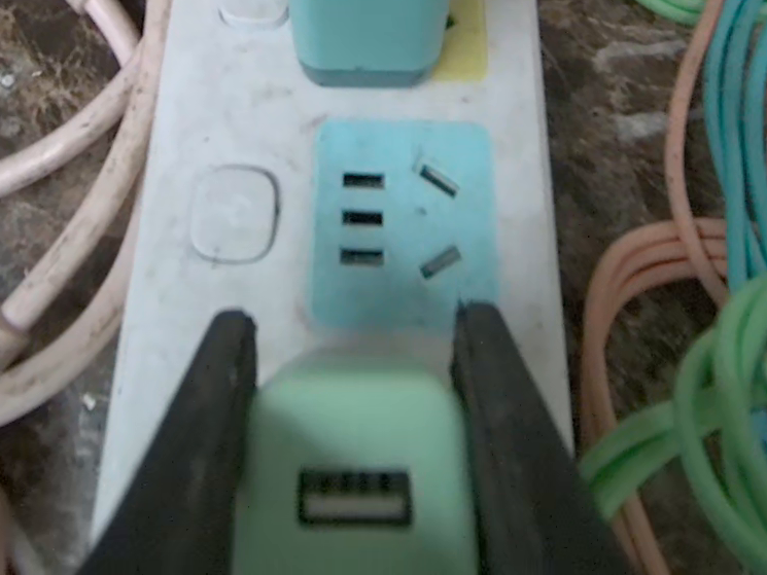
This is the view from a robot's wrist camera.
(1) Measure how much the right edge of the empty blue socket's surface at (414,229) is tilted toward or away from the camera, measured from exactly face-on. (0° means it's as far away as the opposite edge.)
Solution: away from the camera by 4°
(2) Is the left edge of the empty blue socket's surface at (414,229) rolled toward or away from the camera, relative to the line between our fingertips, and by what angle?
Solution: away from the camera by 1°
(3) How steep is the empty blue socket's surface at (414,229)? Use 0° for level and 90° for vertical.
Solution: 1°
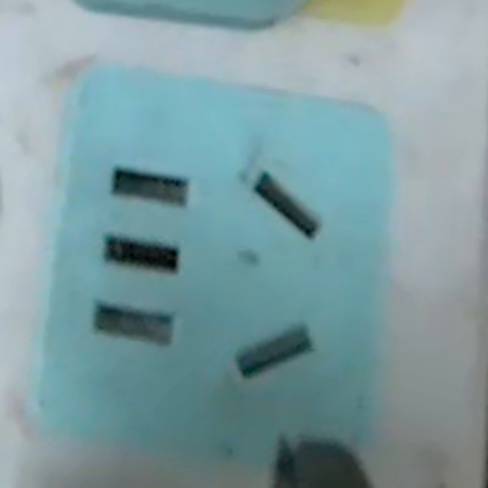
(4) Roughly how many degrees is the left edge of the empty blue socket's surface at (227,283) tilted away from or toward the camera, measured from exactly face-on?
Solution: toward the camera by 2°
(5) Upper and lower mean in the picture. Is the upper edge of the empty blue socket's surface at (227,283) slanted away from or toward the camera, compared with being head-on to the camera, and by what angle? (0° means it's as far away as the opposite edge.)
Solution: toward the camera by 3°
